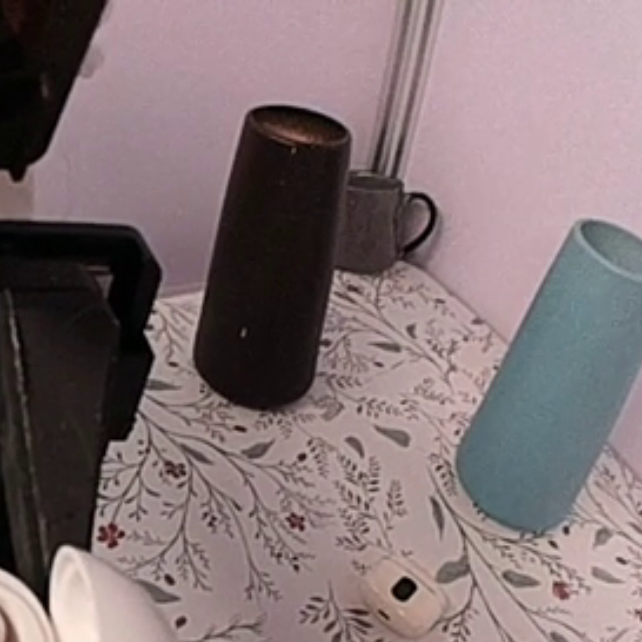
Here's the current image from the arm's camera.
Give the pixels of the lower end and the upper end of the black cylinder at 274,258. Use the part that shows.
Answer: 245,406 and 299,108
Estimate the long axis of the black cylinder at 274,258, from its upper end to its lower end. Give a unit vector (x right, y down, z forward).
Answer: (-0.22, 0.84, 0.49)
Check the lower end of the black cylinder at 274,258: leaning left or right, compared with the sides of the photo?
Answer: left
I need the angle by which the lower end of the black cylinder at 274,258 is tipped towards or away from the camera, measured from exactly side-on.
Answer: 27° away from the camera
